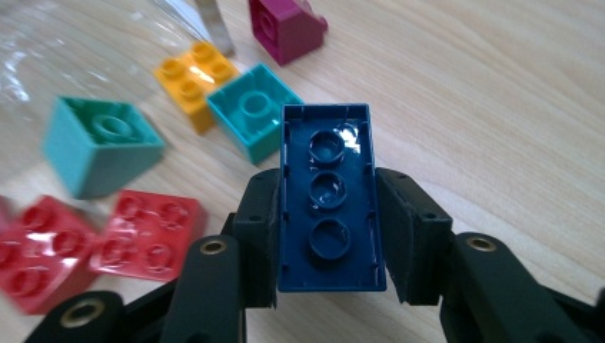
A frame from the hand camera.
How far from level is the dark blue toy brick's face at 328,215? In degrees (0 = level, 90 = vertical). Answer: 2 degrees
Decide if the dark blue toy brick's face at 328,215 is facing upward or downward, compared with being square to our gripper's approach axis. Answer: up
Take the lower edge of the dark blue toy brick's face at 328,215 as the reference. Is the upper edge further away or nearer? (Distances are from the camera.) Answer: further away
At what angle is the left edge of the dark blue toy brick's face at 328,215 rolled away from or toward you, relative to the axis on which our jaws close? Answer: 1 degree away
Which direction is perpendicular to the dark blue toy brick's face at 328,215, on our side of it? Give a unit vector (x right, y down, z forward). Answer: [0.00, -0.40, -0.91]
